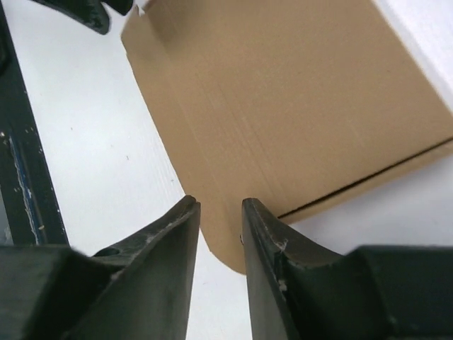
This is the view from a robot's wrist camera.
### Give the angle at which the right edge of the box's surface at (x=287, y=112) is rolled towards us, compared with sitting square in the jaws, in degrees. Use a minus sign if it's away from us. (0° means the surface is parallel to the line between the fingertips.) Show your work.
Normal (right, down, forward): (-0.50, 0.03, -0.86)
Line between the fingertips: (1.00, 0.01, 0.01)
Result: 31

